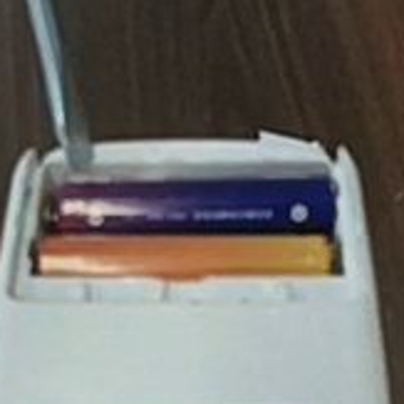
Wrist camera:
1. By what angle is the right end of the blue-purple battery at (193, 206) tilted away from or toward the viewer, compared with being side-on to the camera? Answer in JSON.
{"direction": "toward", "degrees": 1}
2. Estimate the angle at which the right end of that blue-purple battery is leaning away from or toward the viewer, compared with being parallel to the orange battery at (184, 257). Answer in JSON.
{"direction": "toward", "degrees": 1}
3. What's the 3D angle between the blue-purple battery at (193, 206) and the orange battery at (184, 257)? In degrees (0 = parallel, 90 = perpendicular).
1°
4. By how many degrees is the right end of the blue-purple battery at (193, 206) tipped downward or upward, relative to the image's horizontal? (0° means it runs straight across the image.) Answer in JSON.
{"direction": "up", "degrees": 1}
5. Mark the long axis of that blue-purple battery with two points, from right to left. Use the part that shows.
(335, 204) and (50, 208)
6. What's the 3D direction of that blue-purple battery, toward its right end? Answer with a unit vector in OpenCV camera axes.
[1.00, -0.02, -0.01]
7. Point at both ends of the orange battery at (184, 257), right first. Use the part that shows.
(330, 257) and (38, 256)
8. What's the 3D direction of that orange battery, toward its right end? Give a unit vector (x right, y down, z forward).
[1.00, 0.00, 0.01]
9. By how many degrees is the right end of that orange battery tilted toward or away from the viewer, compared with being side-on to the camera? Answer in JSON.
{"direction": "toward", "degrees": 1}
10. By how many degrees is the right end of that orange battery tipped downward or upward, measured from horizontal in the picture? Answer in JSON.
{"direction": "none", "degrees": 0}
